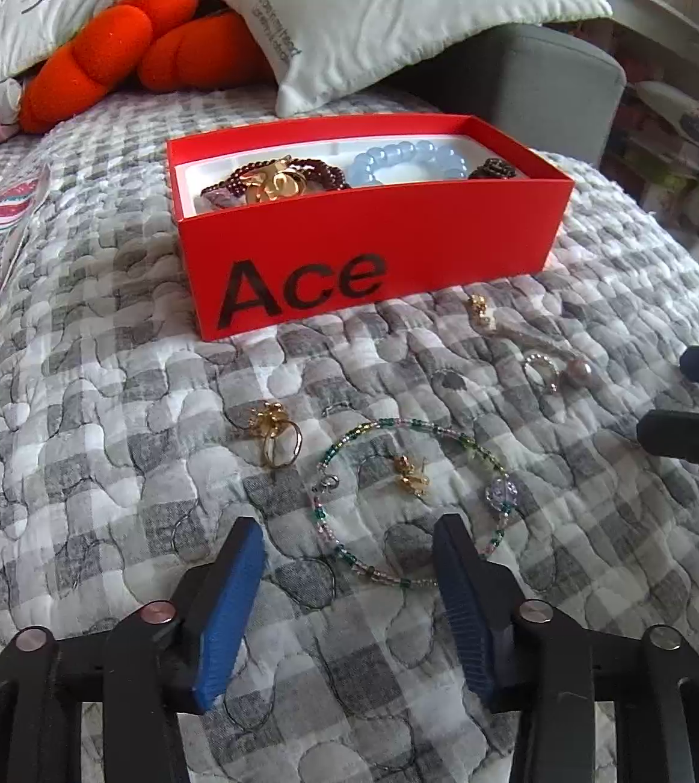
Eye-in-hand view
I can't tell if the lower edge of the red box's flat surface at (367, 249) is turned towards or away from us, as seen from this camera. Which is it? away
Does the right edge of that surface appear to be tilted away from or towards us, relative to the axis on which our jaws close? away
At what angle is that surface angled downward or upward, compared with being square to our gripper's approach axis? 40 degrees down
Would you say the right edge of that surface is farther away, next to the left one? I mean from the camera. yep
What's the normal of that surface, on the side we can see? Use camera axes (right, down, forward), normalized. [0.37, 0.75, -0.55]
